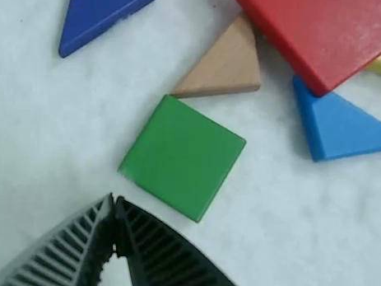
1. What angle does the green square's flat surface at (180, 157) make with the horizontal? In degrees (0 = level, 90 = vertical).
2 degrees
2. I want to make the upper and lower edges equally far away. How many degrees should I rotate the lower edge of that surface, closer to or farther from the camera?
turn it farther from the camera by 6 degrees
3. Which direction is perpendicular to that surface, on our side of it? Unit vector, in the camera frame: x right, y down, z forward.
[0.07, -0.14, -0.99]
